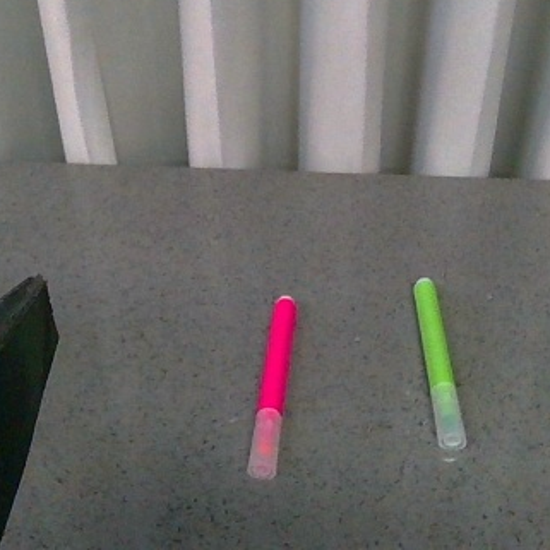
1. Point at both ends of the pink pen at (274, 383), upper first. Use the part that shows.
(287, 295) and (259, 478)
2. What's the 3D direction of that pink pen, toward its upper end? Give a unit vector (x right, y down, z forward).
[0.13, -0.69, 0.72]
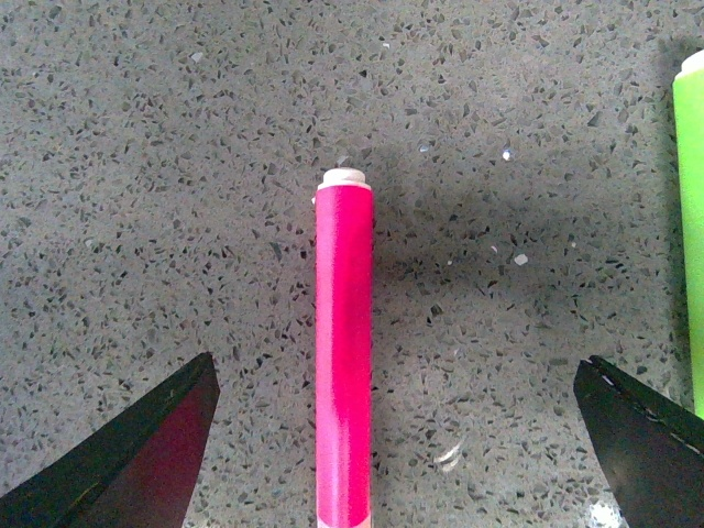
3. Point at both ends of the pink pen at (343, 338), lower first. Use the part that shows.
(342, 527) and (344, 168)
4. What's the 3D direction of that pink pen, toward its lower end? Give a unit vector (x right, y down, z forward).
[0.00, 1.00, -0.04]
